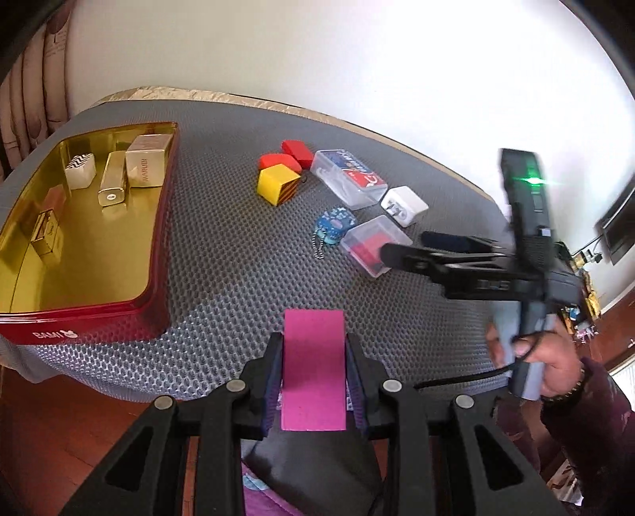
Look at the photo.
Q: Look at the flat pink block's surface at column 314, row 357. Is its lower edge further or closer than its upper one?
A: closer
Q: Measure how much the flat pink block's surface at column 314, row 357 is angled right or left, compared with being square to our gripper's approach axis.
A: 5° right
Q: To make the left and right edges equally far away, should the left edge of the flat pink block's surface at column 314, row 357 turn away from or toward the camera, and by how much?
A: turn it 4° away from the camera
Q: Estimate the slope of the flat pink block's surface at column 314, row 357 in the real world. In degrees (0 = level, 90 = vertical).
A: 15°
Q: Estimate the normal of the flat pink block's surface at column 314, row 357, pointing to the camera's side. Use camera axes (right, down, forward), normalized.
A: [0.08, -0.55, -0.83]
